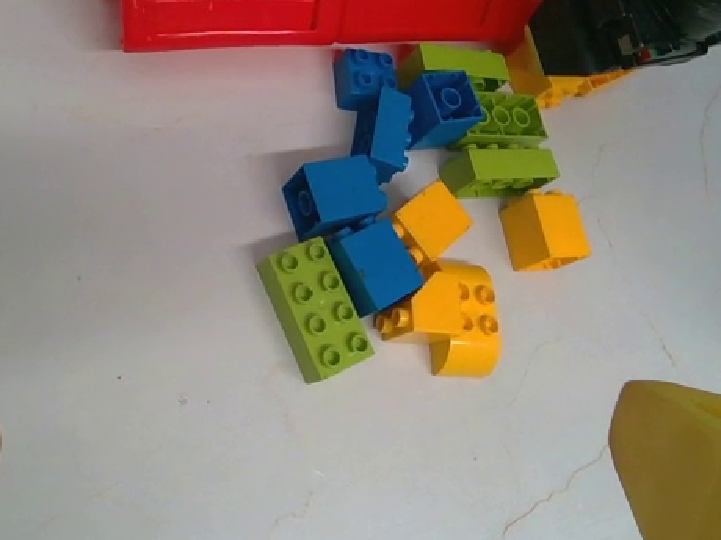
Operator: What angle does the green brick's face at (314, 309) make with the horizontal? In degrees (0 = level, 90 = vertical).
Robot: 4 deg.
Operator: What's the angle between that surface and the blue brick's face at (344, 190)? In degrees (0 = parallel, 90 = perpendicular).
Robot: 5 deg.
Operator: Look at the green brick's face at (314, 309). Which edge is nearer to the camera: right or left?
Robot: Left.
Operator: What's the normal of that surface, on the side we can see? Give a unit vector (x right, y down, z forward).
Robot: (0.40, -0.22, -0.89)
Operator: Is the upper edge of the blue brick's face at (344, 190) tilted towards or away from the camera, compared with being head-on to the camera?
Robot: Away.
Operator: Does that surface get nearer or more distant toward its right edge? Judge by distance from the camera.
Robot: More distant.
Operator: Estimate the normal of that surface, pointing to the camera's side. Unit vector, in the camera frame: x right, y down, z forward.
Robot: (0.44, -0.27, -0.85)
